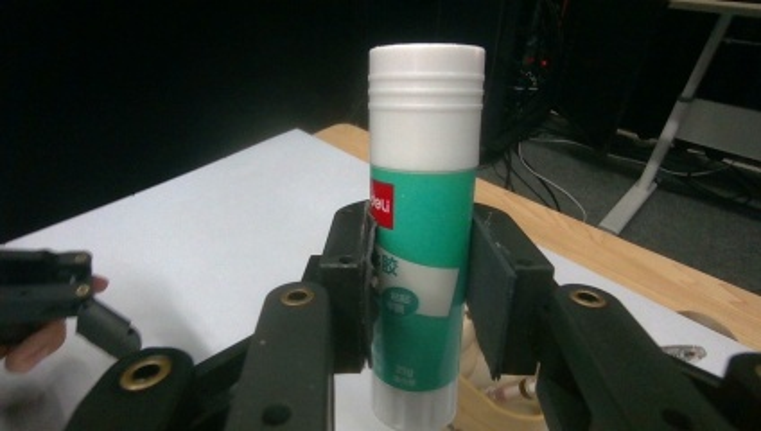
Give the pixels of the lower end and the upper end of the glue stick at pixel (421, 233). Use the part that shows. (412, 429) and (429, 43)
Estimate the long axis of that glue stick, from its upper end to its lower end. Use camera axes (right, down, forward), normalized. (-0.02, 0.97, 0.26)
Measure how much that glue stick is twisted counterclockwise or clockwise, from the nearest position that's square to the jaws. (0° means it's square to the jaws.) 0°
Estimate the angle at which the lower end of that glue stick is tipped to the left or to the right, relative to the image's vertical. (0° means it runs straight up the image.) 3° left
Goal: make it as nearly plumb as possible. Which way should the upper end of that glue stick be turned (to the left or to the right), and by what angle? turn it 5° right
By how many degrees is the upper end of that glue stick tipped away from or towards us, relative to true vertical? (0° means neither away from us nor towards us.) 23° away
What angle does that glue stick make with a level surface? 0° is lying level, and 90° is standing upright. 67°
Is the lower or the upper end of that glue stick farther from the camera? lower
